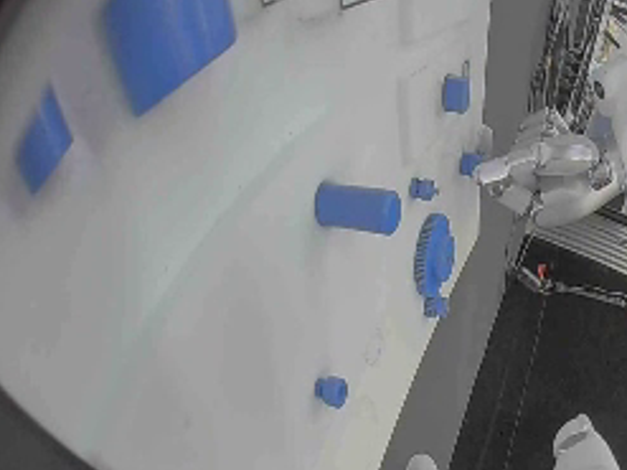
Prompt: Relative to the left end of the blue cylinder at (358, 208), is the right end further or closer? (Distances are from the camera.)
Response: Closer.

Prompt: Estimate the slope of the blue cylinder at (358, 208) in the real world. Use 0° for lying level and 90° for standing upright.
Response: 88 deg.

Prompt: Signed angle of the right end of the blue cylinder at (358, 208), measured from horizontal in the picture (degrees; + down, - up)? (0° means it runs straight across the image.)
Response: 7

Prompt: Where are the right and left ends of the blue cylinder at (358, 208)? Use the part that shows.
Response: (401, 214) and (314, 204)

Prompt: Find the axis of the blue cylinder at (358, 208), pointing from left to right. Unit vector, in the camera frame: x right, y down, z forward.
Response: x=0.77, y=0.09, z=-0.63

